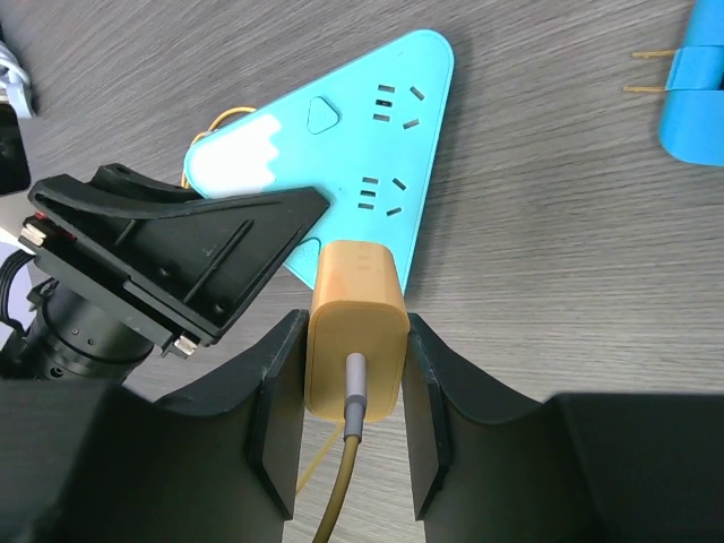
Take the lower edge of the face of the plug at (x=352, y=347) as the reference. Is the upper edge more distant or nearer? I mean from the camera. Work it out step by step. Normal (right, down, forward): [0.08, 0.36, -0.93]
Result: nearer
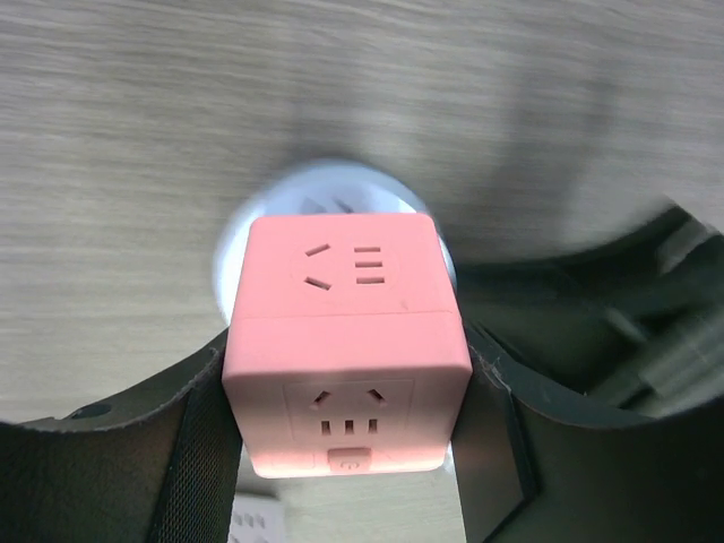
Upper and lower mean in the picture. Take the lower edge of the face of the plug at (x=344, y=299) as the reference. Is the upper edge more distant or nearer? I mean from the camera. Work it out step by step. Normal (right, down, forward): [0.01, -0.72, -0.70]
Result: more distant
